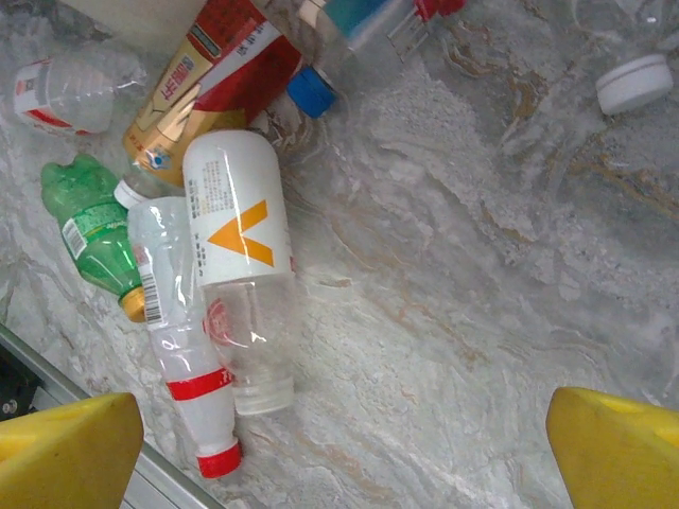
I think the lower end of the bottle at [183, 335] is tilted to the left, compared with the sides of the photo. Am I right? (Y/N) N
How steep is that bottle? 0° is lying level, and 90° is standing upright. 12 deg
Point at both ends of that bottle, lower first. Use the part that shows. [221, 476] and [149, 200]
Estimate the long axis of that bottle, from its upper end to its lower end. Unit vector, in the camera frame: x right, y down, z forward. x=0.23, y=0.97, z=0.04
